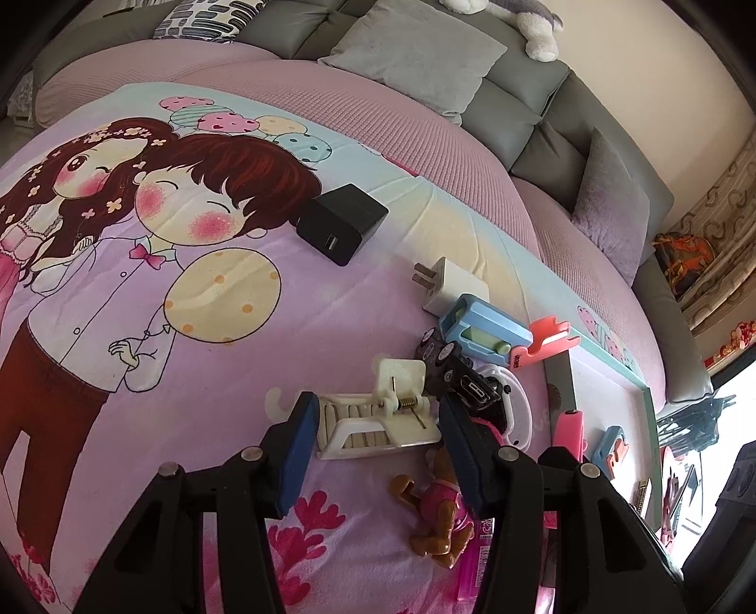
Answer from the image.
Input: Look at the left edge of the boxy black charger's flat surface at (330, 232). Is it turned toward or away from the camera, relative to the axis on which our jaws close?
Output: away
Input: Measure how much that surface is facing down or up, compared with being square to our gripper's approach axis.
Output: 23° down
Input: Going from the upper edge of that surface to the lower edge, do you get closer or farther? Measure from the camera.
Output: farther
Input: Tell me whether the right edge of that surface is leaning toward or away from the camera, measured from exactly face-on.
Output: toward
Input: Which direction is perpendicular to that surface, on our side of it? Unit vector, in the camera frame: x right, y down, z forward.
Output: (-0.36, 0.53, -0.77)
